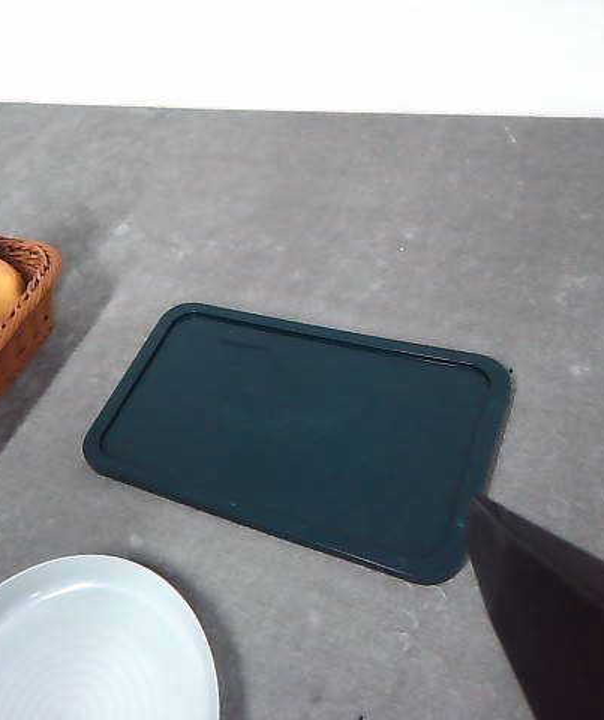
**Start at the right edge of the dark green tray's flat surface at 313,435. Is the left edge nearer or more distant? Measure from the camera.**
More distant

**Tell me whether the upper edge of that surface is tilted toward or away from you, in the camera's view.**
Away from me

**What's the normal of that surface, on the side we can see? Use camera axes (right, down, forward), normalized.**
[-0.15, -0.63, -0.77]

